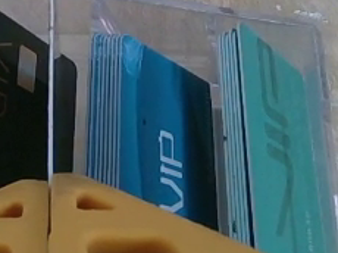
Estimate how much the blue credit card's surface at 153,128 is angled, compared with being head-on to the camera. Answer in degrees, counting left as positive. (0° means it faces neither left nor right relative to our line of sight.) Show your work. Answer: Normal (right, down, forward): x=0.86, y=-0.11, z=-0.49
Result: -59
